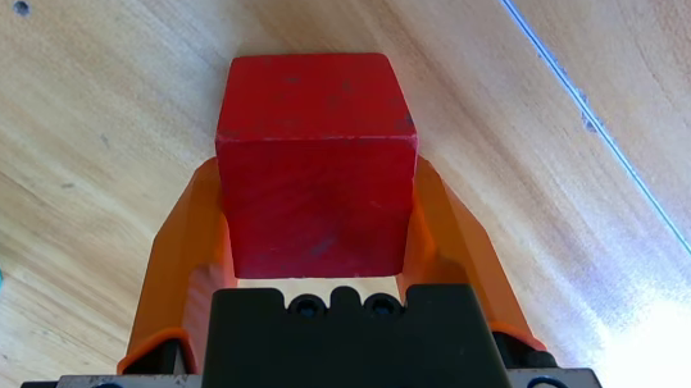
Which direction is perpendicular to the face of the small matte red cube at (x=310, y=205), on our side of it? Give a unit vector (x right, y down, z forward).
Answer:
[0.07, 0.66, -0.75]
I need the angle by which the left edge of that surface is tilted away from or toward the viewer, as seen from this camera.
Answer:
2 degrees toward.
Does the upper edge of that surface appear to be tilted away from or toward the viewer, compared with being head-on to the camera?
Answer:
Toward.
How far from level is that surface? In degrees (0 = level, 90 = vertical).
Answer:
3 degrees.
